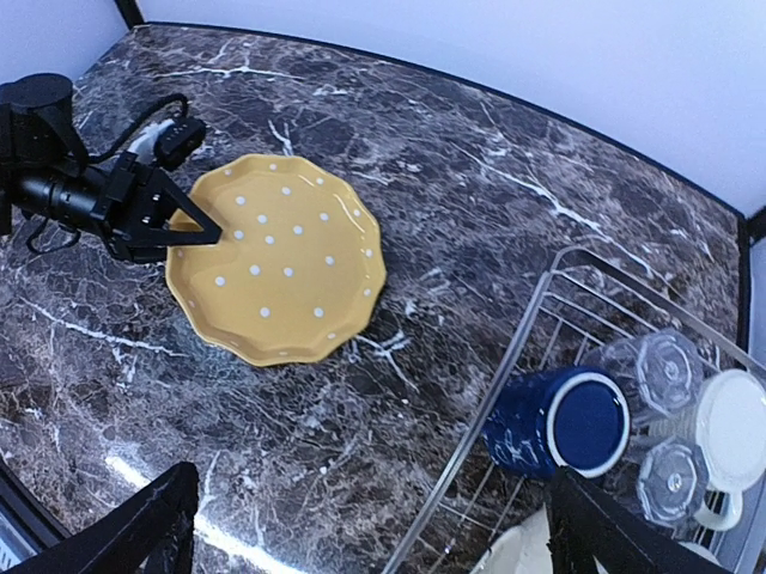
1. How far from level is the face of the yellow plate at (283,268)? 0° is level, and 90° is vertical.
15°.
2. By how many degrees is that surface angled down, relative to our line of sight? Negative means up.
-20
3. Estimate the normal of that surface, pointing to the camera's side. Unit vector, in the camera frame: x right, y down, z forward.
(0.26, -0.30, -0.92)
